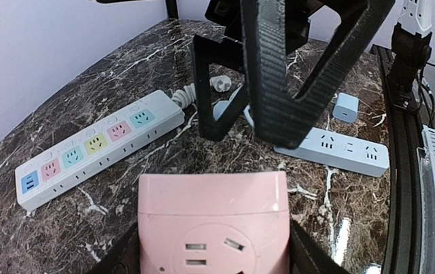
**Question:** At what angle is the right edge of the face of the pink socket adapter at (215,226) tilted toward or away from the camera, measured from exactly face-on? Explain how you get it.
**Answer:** Normal (right, down, forward): x=0.02, y=-0.26, z=-0.97
Result: 1 degree away from the camera.

